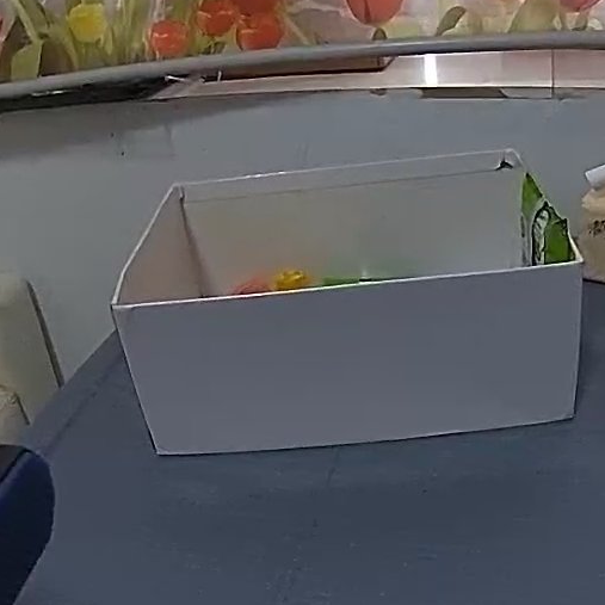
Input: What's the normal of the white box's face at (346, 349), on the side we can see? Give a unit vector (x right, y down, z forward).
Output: (-0.05, 0.51, -0.86)
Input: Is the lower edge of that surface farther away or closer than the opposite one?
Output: farther away
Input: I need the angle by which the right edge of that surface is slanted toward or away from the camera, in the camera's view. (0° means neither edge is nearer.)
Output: 0°
